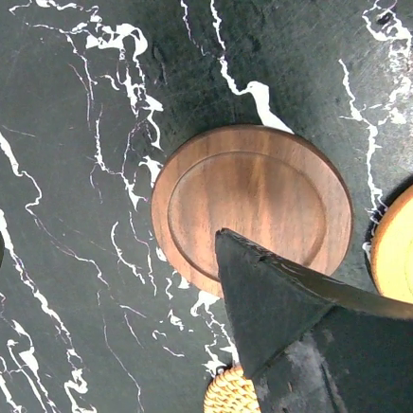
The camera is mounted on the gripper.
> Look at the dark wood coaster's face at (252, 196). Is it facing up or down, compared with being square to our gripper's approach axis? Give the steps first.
Normal (right, down, forward): (-0.17, 0.37, -0.91)
Fingers: (-0.15, -0.79, 0.59)
Result: up
